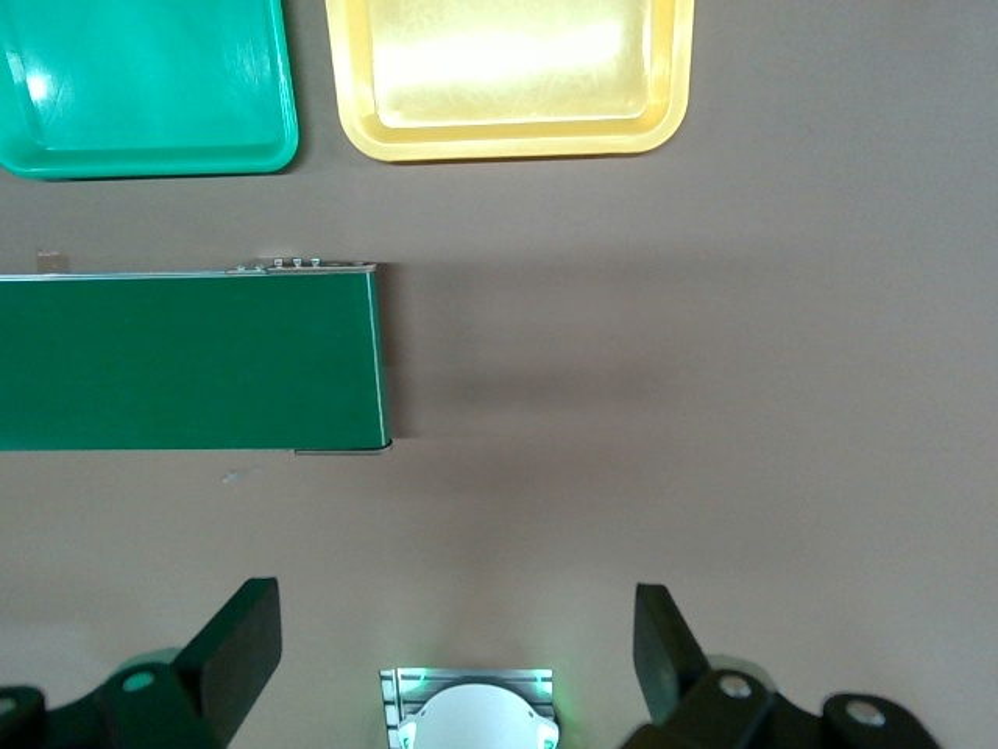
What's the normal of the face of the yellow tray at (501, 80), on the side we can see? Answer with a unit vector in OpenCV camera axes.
(-0.05, 0.35, -0.94)

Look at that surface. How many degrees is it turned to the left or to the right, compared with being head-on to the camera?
3° to the left

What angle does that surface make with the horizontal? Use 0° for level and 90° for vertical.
0°

